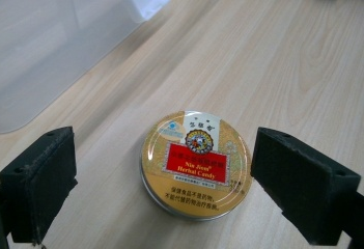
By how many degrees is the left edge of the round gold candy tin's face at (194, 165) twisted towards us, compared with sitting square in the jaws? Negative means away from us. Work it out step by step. Normal (right, down, forward): [0.17, -0.49, -0.85]
Line between the fingertips: [0.99, 0.00, 0.16]
Result: 2
